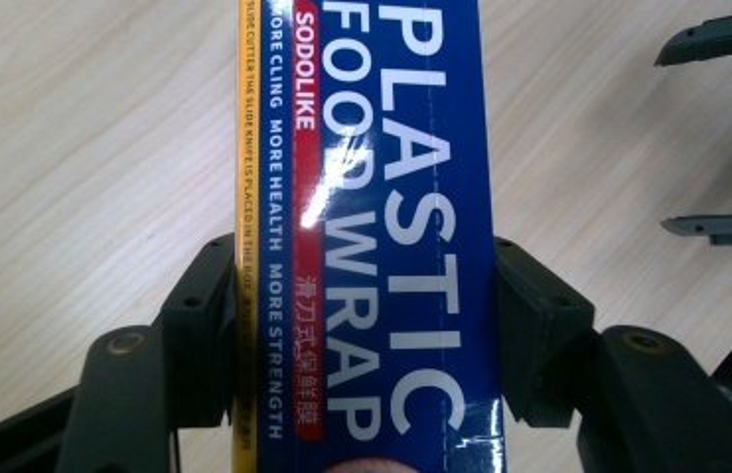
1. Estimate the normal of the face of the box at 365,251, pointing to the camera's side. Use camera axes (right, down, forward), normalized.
x=0.17, y=-0.15, z=-0.97
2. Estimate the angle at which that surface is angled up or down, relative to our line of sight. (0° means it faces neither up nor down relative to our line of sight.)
up by 7 deg
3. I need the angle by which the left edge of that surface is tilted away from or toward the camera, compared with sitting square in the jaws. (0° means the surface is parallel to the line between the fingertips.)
toward the camera by 3 deg
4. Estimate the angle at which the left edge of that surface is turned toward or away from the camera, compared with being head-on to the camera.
toward the camera by 10 deg
